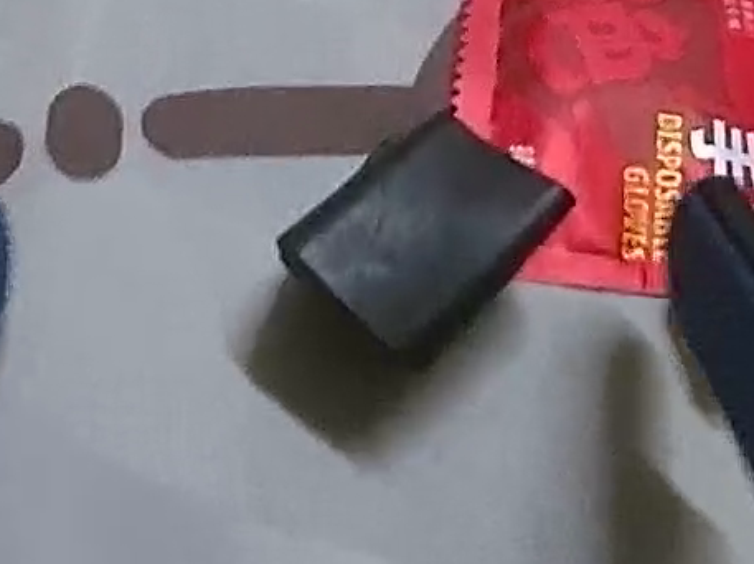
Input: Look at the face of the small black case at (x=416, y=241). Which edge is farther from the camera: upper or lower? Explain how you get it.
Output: Normal (right, down, forward): (0.10, -0.37, -0.92)
Result: upper
